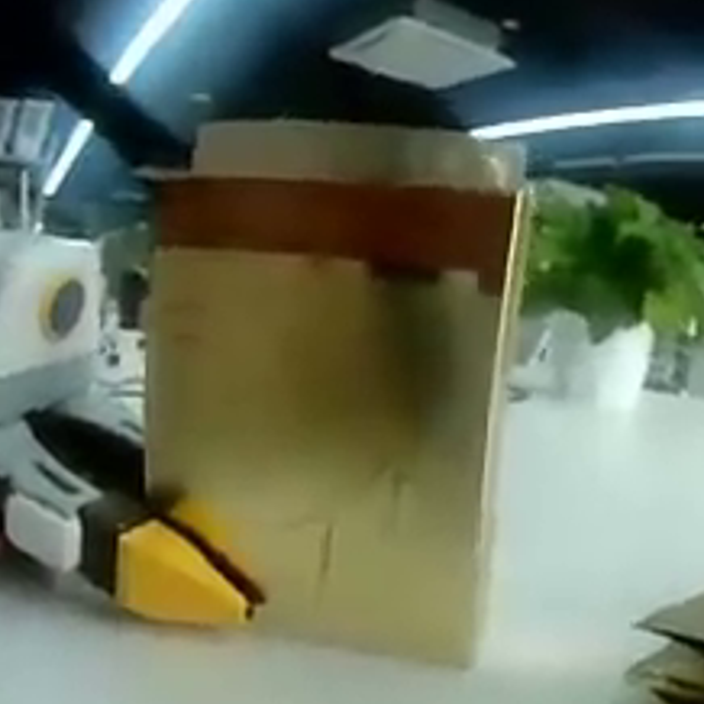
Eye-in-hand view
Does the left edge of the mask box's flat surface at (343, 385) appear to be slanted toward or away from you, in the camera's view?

away from me

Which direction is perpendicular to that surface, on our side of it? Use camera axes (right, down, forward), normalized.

x=-0.33, y=0.08, z=-0.94

